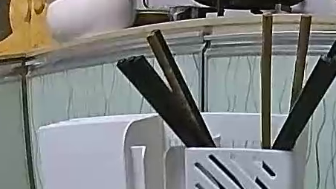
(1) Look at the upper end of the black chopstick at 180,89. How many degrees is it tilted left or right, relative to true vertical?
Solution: 25° left
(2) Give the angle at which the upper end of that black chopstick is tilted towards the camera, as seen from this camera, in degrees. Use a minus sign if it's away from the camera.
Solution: 7
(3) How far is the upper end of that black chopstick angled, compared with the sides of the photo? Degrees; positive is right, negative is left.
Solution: -27
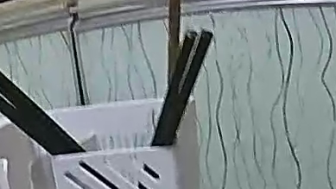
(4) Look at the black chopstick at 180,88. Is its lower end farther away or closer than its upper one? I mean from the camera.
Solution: Farther away
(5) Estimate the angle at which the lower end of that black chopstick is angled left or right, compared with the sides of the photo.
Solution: 19° left
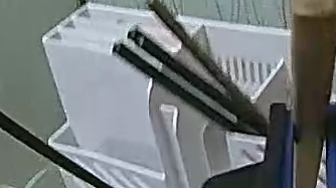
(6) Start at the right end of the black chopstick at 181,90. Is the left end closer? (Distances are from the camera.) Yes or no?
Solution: Yes
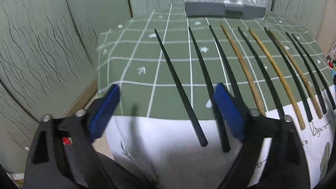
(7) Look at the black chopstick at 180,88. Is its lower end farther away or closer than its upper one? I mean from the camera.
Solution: Closer
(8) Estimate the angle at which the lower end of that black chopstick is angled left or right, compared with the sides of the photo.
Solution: 23° right
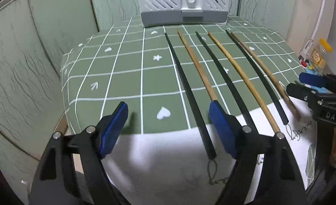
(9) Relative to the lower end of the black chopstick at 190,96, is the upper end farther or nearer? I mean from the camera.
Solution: Farther
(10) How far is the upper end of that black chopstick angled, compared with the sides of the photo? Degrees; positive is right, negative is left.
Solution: -21
